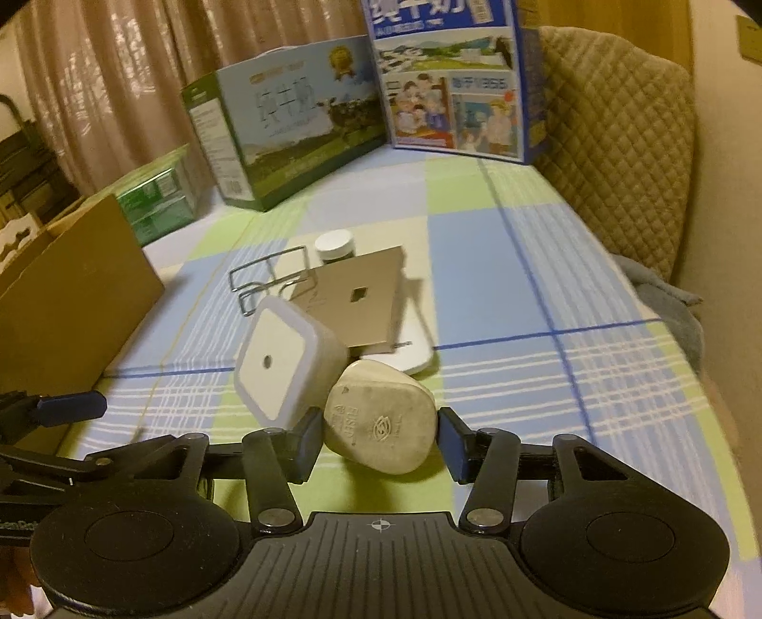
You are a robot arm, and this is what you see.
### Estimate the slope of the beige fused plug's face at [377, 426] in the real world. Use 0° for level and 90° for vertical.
44°

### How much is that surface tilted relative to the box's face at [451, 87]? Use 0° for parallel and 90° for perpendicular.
57°

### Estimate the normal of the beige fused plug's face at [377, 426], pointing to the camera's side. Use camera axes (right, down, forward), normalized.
[-0.12, -0.05, -0.99]

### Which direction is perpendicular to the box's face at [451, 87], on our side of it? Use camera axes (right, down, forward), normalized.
[-0.62, 0.60, -0.50]

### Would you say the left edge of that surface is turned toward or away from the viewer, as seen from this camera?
Away

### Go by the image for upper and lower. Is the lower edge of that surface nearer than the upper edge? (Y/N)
N

